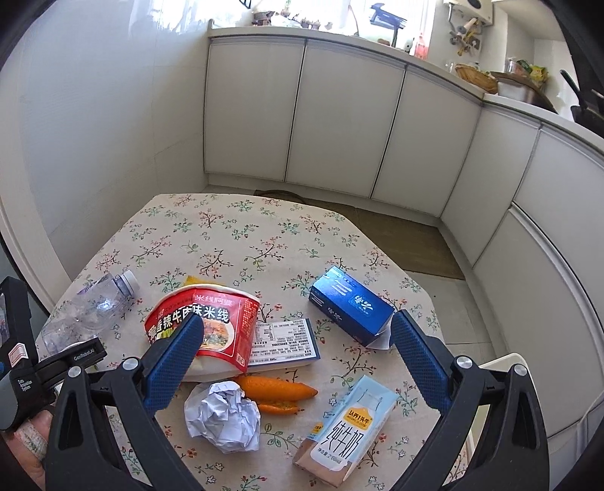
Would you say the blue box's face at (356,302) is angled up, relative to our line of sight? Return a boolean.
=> True
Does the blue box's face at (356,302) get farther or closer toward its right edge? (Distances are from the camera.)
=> Farther.
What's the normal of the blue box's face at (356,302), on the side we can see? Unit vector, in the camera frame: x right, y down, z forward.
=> x=0.14, y=-0.76, z=-0.64
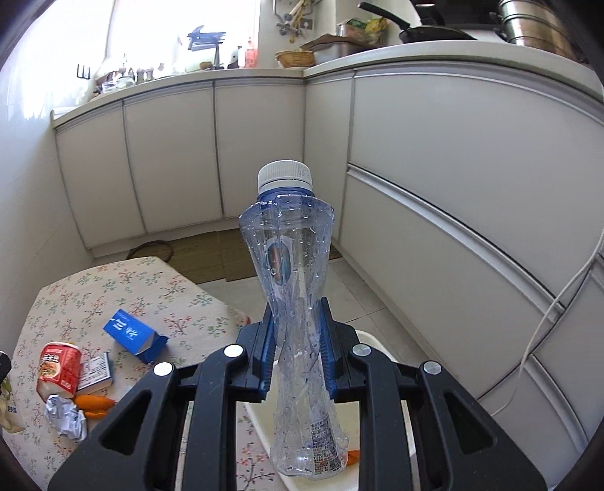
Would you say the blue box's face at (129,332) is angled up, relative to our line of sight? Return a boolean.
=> True
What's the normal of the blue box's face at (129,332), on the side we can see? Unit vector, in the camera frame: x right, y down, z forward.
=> x=0.03, y=-0.83, z=-0.55
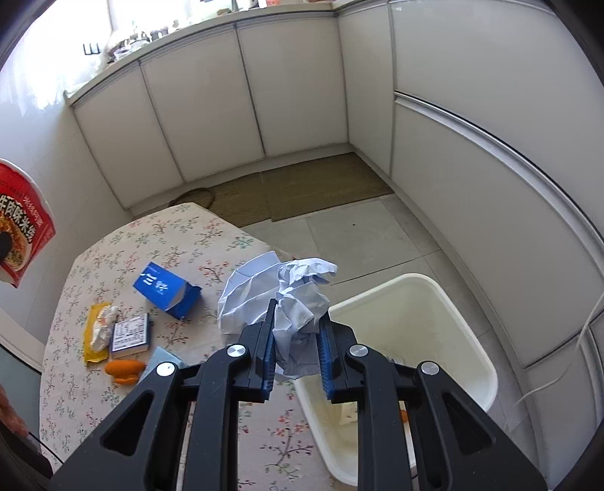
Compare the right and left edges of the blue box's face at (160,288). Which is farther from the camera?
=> Left.
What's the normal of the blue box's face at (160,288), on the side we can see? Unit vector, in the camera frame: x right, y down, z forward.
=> x=-0.14, y=-0.66, z=-0.74
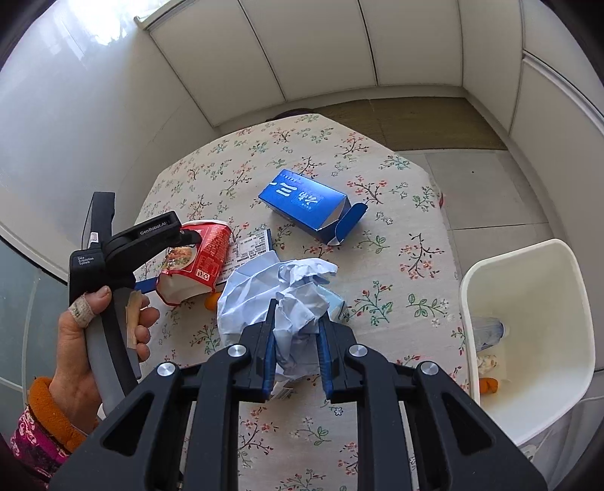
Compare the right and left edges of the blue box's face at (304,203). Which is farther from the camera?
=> Left.
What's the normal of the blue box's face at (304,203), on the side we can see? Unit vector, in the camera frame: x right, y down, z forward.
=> x=-0.31, y=-0.46, z=-0.83
